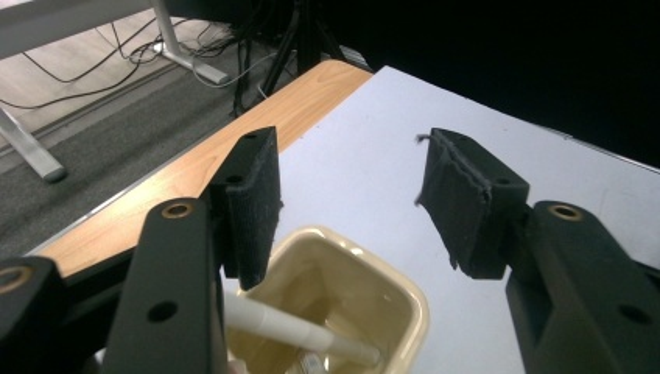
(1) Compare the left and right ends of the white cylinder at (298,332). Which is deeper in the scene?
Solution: Right.
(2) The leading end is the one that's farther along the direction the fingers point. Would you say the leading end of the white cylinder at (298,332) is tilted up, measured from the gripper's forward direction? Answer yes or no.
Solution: No.
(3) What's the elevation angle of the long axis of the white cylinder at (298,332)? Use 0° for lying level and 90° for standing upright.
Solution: 52°.
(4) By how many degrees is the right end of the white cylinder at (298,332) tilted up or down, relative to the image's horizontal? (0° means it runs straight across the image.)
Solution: 18° down.
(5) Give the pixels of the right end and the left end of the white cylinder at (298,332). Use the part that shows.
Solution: (379,357) and (219,307)
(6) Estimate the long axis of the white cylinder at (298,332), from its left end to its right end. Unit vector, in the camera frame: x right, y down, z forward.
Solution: (0.58, 0.48, 0.65)
